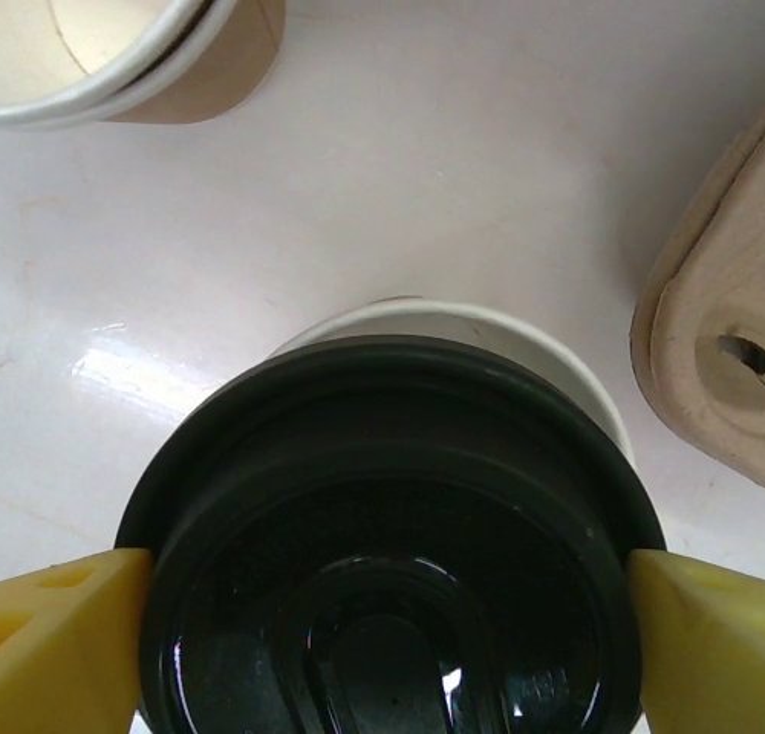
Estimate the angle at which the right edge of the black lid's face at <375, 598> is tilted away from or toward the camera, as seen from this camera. toward the camera by 1°
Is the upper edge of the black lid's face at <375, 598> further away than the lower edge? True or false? false
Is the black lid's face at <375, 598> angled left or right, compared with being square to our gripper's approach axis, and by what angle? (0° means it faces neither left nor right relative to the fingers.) 0°
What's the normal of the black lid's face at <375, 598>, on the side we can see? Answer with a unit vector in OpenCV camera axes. [-0.01, 0.15, -0.99]
